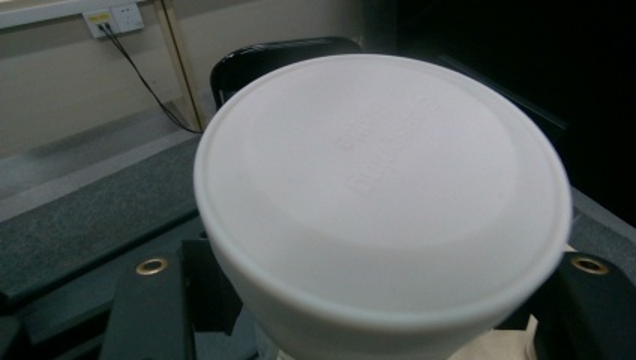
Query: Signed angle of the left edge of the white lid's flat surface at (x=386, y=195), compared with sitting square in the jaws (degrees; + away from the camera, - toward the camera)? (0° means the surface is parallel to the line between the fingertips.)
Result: -1
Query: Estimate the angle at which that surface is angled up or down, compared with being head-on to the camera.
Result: 34° up
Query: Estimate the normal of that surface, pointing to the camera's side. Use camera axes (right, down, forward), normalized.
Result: [0.01, -0.59, -0.81]
